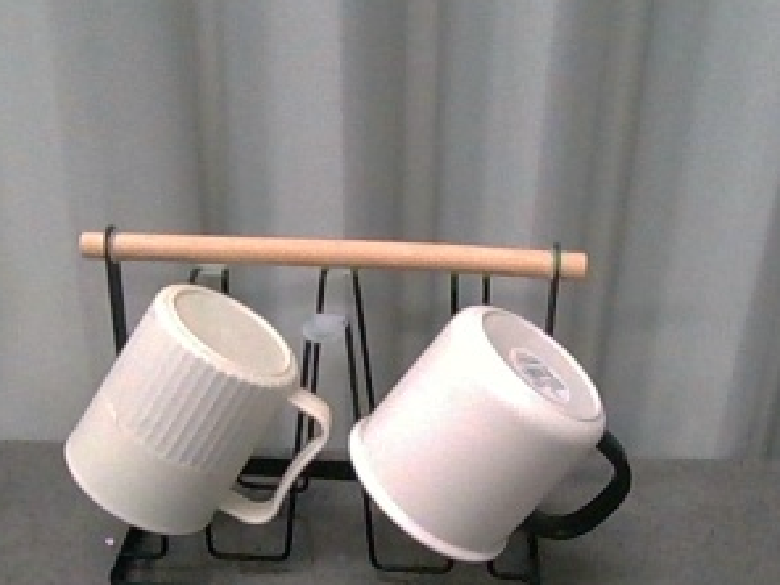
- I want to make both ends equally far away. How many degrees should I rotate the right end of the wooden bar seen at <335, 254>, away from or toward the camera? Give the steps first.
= Ends: right <587, 264>; left <80, 243>
Axis, left to right (right, down, forward): [1.00, 0.04, -0.03]
Result: turn it 5° away from the camera
